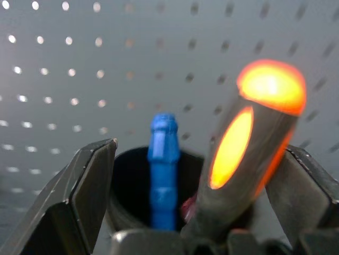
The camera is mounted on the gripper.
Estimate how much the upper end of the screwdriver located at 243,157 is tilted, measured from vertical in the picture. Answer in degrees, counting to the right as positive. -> 28
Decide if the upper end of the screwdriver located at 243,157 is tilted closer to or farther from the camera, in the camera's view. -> closer to the camera
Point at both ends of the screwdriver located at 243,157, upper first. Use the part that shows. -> 291,65 and 196,246
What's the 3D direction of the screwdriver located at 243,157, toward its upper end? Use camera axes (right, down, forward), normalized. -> x=0.34, y=-0.89, z=-0.29
